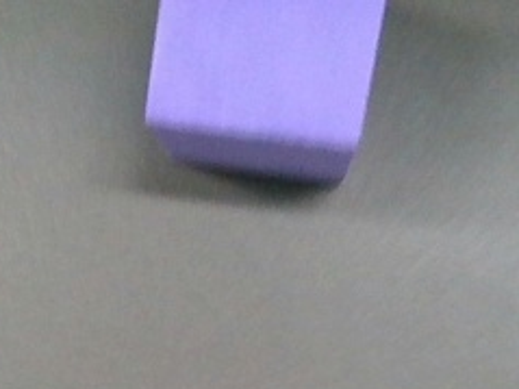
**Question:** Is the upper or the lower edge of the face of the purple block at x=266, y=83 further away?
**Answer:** upper

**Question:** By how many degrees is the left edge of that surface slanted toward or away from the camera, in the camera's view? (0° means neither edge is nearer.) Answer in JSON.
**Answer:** {"direction": "away", "degrees": 2}

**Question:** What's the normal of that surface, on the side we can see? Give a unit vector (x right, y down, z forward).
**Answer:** x=-0.03, y=-0.14, z=-0.99

